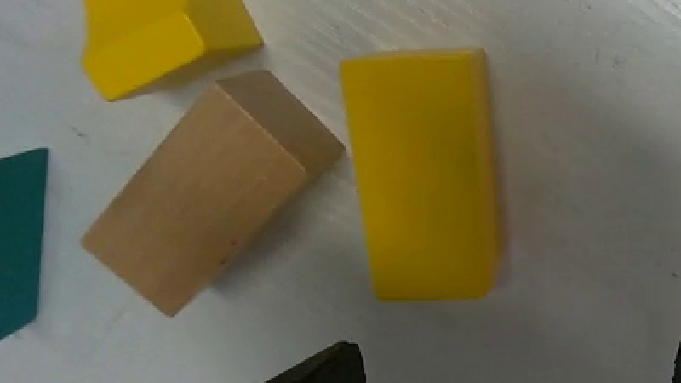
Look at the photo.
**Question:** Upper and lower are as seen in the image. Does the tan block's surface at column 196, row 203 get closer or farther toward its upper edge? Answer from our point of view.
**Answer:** closer

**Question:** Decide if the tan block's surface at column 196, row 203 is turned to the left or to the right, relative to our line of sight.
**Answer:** to the left

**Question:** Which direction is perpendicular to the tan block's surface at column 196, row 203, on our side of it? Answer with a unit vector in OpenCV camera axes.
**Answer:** (-0.33, 0.26, -0.91)

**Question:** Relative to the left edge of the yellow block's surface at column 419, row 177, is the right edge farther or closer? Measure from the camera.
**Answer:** closer

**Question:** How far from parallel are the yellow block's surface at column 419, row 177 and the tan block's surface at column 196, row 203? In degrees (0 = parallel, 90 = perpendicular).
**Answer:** 1°

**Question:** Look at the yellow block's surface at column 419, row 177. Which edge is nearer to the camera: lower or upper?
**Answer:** the upper edge

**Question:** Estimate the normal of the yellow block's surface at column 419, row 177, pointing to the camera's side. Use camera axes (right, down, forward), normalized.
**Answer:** (-0.32, 0.24, -0.92)

